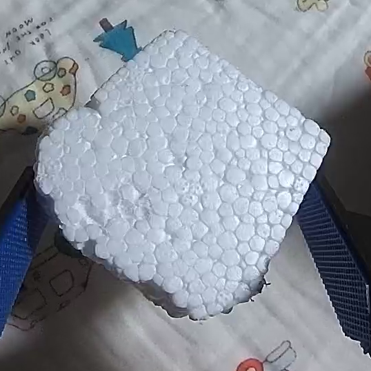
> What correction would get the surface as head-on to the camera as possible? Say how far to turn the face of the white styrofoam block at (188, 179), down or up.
turn it 14° down
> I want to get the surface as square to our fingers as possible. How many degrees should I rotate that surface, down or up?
turn it 45° down
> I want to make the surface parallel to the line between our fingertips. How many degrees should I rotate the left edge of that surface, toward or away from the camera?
turn it 6° away from the camera
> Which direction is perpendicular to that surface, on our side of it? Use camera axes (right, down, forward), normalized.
[0.14, -0.23, -0.96]
